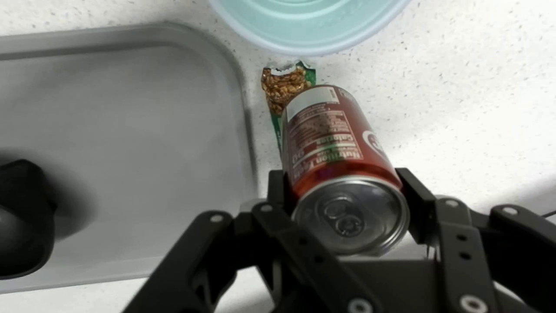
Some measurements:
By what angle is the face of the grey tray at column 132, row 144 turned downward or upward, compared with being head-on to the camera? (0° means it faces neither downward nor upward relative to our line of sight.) 38 deg downward
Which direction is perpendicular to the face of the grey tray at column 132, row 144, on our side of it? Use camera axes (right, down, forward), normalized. x=0.09, y=0.63, z=-0.77
